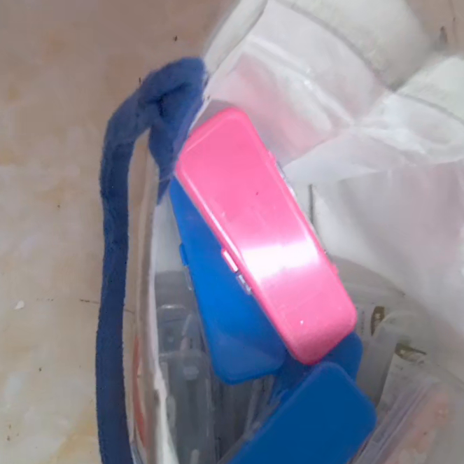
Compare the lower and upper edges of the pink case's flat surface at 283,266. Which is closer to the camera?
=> upper
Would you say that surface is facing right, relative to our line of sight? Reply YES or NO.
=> YES
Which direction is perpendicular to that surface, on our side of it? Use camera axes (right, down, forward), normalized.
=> (0.14, 0.22, -0.97)
